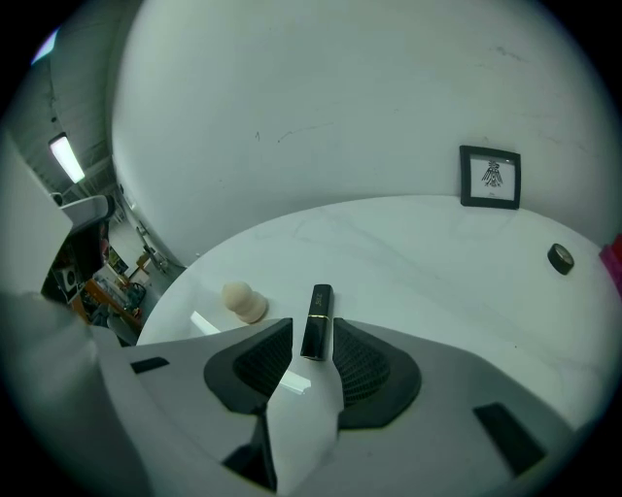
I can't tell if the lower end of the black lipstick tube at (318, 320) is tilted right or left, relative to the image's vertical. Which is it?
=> Left
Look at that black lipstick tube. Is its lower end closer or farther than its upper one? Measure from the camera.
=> Closer
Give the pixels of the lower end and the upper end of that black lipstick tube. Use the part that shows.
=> (311, 359) and (324, 284)
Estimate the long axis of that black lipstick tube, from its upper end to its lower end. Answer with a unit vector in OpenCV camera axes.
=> [-0.20, 0.74, -0.64]
